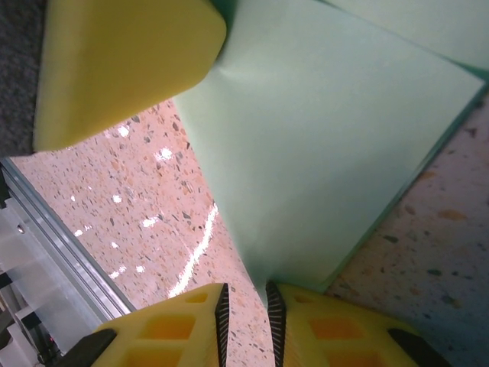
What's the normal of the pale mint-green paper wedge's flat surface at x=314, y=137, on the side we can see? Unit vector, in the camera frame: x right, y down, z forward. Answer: (-0.60, 0.39, -0.70)
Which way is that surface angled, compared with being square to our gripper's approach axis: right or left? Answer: Left.
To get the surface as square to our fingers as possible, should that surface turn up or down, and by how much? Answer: Turn it 3 degrees up.
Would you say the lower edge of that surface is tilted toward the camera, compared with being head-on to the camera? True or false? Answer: False.
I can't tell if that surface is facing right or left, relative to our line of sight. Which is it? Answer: Left.
